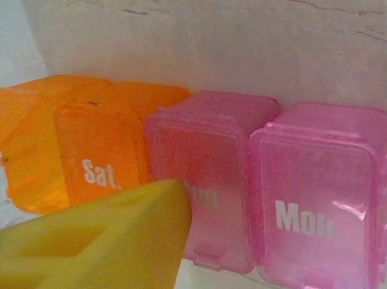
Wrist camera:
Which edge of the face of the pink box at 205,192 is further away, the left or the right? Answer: Left.
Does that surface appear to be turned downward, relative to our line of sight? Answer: Yes.
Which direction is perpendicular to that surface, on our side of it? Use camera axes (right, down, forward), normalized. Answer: x=-0.56, y=0.39, z=-0.73
